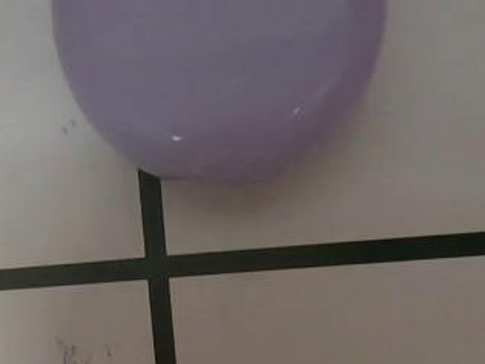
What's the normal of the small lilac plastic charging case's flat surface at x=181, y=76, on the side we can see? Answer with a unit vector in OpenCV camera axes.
x=-0.07, y=-0.08, z=-0.99
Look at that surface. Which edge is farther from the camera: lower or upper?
the upper edge
